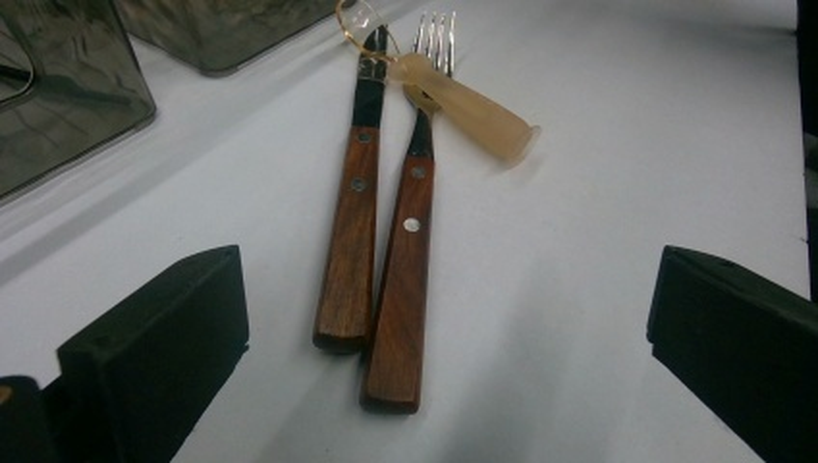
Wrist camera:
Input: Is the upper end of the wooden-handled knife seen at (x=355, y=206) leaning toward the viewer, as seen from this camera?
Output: nope
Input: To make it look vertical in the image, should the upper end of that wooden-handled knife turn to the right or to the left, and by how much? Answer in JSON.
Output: {"turn": "left", "degrees": 7}
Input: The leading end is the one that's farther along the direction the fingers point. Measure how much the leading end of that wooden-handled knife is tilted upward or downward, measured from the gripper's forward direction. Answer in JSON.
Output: {"direction": "up", "degrees": 31}
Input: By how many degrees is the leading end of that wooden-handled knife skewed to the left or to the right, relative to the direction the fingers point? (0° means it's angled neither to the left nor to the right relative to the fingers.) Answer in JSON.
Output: {"direction": "none", "degrees": 0}
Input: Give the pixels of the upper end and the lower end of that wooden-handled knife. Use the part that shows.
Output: (x=373, y=56) and (x=338, y=352)
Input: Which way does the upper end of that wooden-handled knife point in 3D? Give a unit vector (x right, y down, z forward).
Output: [0.00, -0.75, 0.66]
